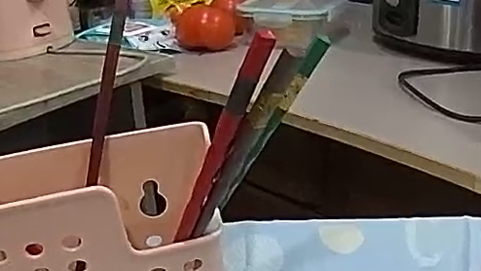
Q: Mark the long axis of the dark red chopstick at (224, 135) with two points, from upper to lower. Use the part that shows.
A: (268, 30) and (181, 241)
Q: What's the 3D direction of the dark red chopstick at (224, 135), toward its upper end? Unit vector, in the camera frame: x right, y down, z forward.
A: [0.33, -0.76, -0.57]
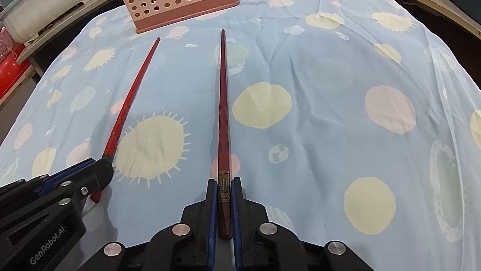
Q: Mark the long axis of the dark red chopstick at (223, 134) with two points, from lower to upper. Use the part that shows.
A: (225, 239) and (223, 29)
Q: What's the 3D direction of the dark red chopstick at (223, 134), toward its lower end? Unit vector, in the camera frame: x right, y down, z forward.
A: [0.06, 0.77, -0.63]
